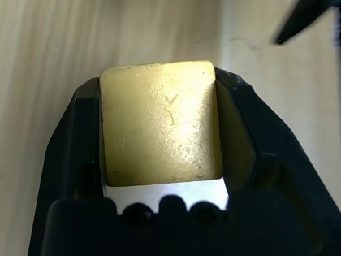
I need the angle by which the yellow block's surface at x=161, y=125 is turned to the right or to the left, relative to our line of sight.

Right by 3°

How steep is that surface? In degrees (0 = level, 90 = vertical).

8°

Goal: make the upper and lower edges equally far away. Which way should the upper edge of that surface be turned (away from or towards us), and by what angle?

Turn it away from us by 1°

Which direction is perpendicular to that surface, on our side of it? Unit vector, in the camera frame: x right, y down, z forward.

x=0.08, y=0.03, z=-1.00

